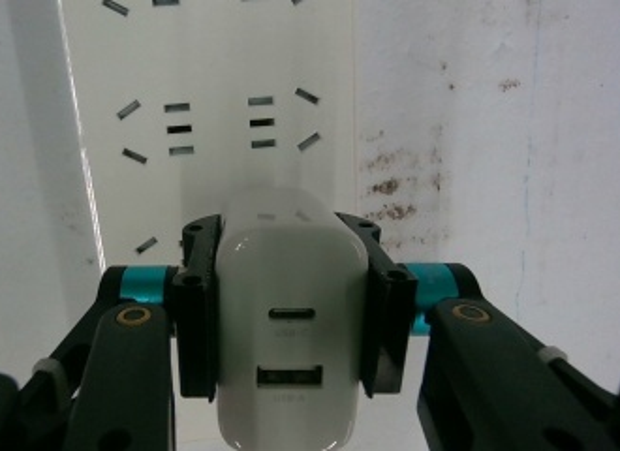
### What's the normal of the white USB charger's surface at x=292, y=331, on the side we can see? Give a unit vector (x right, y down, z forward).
(0.22, 0.20, -0.95)

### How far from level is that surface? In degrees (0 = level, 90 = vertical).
3°

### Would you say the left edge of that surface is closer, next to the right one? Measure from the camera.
yes

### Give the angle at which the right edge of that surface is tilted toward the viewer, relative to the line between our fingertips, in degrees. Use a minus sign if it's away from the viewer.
-2

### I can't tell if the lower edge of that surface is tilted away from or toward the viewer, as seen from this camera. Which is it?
away

